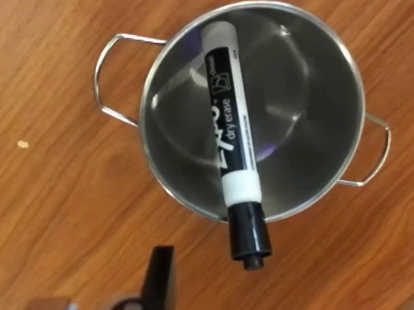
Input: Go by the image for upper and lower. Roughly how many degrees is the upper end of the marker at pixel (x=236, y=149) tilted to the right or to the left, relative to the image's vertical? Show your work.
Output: Ends: upper (x=214, y=22); lower (x=255, y=269)
Result: 9 deg left
